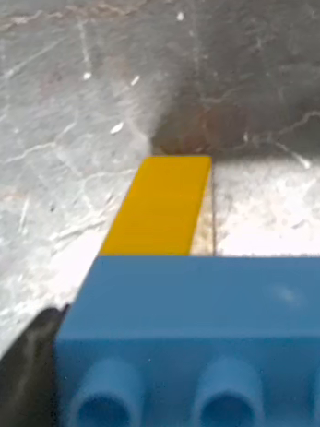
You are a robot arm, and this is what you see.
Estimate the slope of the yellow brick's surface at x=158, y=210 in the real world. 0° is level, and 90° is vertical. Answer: 89°
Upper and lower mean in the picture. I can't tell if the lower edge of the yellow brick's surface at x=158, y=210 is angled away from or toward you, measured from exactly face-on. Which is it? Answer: toward me
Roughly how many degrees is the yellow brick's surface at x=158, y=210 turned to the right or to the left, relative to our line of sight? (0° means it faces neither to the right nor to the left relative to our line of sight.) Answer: 5° to the left
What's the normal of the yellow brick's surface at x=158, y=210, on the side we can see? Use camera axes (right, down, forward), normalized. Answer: x=-0.05, y=-0.87, z=-0.49
